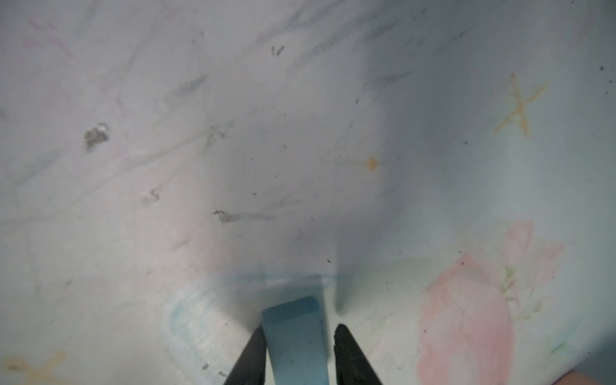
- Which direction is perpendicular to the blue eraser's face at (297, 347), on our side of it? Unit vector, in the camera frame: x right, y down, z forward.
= (0.22, 0.02, -0.97)
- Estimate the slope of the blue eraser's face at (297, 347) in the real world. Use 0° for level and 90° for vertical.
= 12 deg.
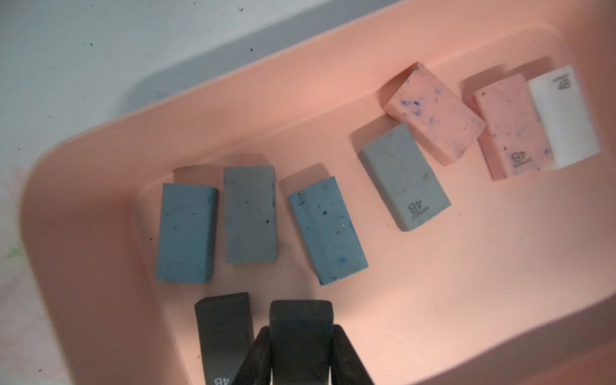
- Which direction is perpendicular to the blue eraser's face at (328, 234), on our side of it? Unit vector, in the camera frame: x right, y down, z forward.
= (-0.03, -0.14, -0.99)
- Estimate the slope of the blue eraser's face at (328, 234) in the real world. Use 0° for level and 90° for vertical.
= 6 deg.
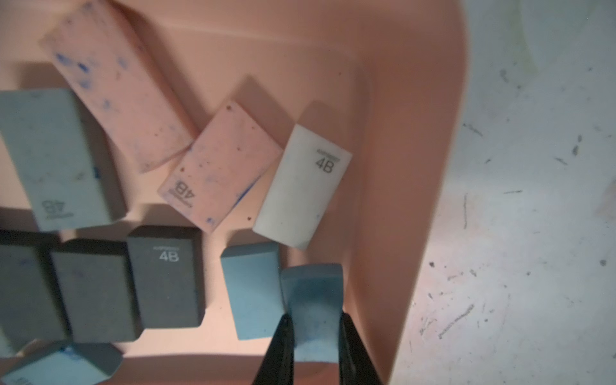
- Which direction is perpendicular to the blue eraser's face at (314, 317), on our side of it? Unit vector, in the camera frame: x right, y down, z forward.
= (0.01, 0.26, -0.97)
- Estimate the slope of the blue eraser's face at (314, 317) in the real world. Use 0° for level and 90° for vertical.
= 5 deg.
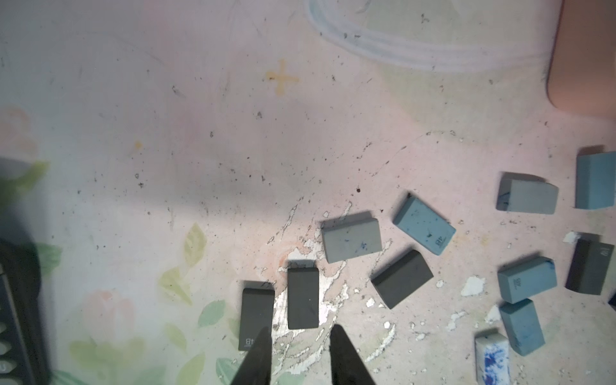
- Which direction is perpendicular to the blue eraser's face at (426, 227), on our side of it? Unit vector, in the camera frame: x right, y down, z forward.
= (0.10, 0.04, -0.99)
